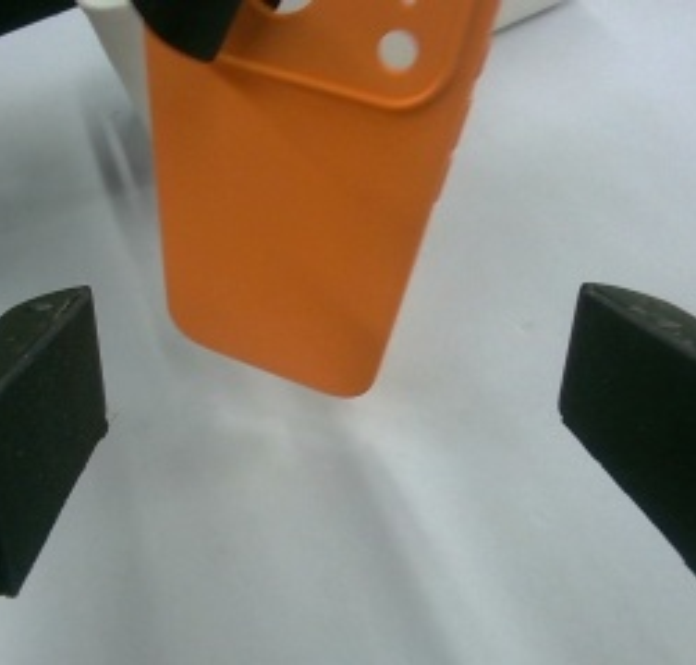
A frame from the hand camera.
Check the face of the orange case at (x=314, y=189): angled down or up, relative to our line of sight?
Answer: down
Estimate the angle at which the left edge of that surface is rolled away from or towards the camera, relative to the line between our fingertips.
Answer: away from the camera by 15°
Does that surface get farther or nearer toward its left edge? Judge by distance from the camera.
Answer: farther
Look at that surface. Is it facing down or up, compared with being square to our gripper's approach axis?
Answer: down
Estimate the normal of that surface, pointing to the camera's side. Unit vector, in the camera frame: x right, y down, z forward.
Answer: x=-0.20, y=0.70, z=-0.69
